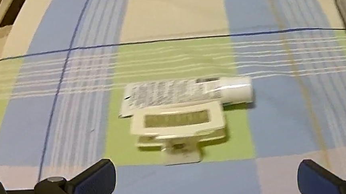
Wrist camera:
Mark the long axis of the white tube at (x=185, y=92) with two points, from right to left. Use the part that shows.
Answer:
(x=252, y=87) and (x=117, y=96)
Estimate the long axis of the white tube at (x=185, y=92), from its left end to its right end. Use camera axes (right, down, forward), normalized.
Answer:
(0.94, -0.06, -0.34)
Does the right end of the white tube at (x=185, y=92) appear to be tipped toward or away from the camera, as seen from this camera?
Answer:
Toward the camera.
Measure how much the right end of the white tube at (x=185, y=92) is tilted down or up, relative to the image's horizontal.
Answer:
4° up.
